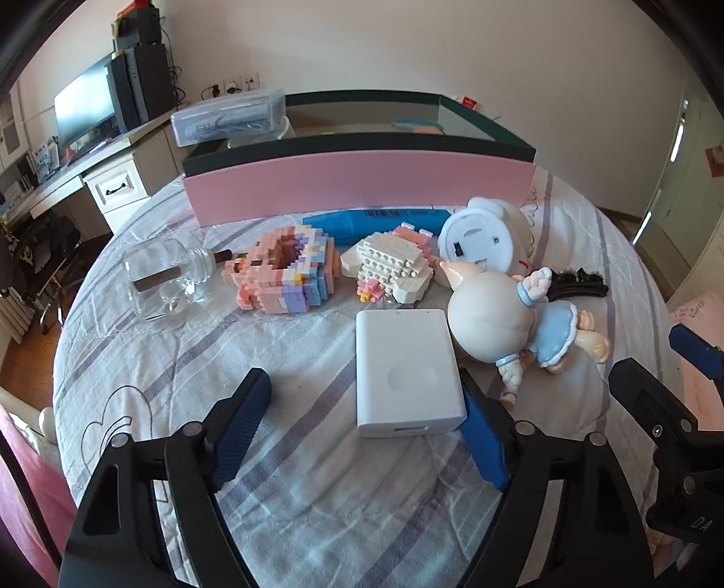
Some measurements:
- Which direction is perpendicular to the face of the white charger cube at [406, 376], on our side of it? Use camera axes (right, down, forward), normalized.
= (0.00, -0.66, -0.75)
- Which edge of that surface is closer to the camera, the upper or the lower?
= Lower.
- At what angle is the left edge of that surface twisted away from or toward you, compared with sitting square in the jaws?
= 2 degrees away.
